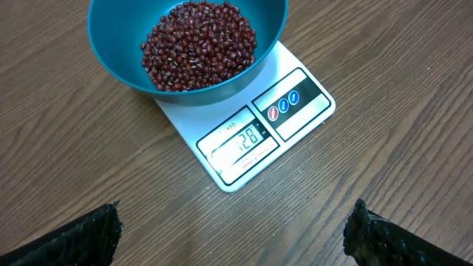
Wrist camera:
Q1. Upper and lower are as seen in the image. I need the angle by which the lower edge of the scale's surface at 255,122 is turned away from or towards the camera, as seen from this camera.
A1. 16 degrees towards

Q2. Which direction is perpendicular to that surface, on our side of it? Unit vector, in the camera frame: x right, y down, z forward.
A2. x=-0.02, y=-0.23, z=-0.97

